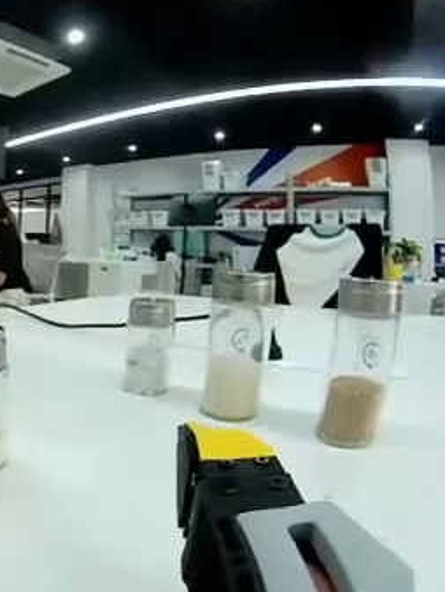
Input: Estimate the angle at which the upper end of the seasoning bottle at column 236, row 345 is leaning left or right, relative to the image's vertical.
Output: right by 6°
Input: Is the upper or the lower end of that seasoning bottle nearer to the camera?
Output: upper
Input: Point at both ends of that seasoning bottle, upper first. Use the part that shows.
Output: column 240, row 270 and column 226, row 420
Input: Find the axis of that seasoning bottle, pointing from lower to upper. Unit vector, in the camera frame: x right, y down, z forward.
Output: (0.04, -0.99, -0.12)
